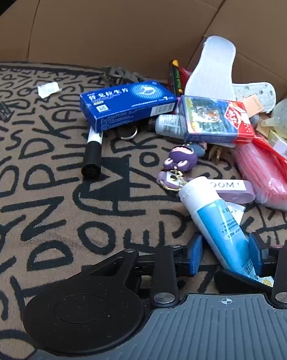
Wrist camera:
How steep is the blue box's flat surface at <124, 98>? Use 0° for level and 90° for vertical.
7 degrees.

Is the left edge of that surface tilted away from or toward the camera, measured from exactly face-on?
Toward the camera.

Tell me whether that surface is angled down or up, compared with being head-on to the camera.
Up.

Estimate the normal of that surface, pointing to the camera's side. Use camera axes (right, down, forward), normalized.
[0.12, -0.62, -0.78]

